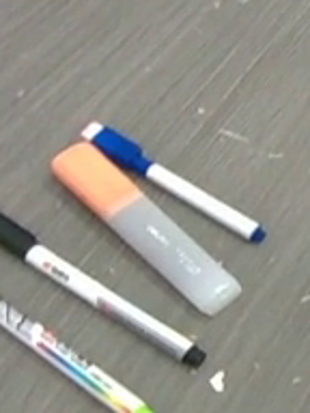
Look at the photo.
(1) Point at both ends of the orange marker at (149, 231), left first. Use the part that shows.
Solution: (63, 152) and (228, 304)
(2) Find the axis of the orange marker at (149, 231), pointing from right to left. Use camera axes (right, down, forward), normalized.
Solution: (-0.64, -0.66, 0.39)
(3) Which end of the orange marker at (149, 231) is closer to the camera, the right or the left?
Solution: The right end.
